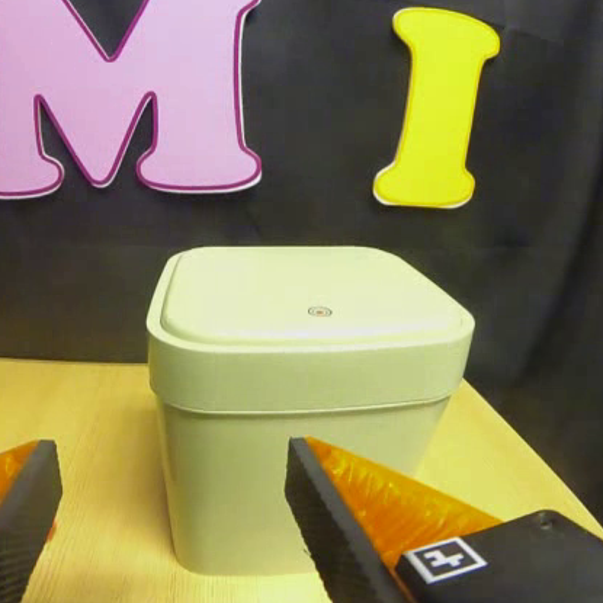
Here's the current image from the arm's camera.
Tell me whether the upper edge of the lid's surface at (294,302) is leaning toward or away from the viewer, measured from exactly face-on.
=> Away
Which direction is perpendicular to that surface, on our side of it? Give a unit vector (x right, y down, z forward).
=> (0.05, -0.92, -0.38)
